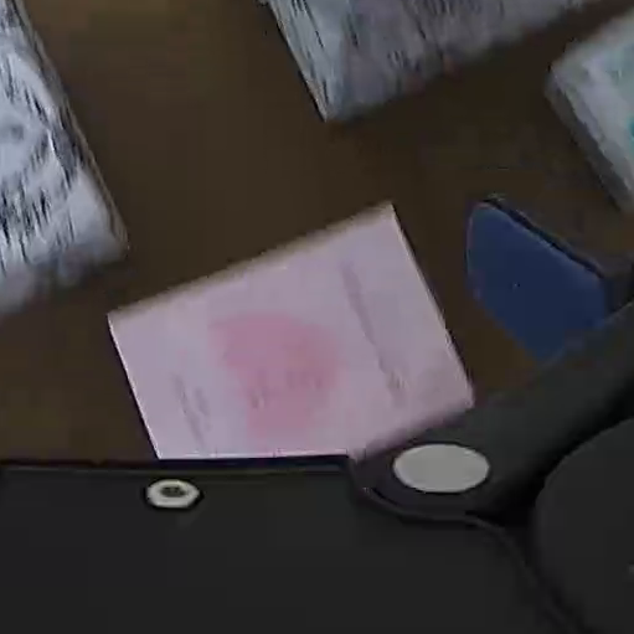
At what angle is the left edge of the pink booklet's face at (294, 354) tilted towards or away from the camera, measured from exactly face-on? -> 1° towards
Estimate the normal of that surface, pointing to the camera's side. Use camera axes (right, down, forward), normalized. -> (0.04, -0.04, -1.00)
